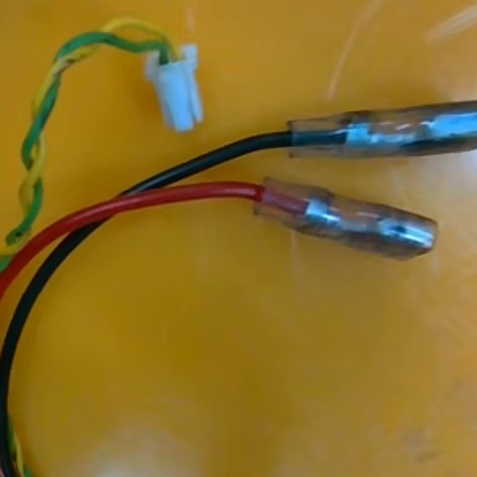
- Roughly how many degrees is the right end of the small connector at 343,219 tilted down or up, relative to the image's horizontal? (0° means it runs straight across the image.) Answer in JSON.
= {"direction": "down", "degrees": 16}
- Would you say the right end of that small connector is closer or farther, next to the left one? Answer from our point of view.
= Farther.
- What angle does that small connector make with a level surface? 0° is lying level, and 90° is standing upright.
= 7°.
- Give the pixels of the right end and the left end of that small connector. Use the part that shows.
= 433,244 and 259,195
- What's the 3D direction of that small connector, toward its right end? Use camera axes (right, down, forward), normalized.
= (0.95, 0.28, 0.16)
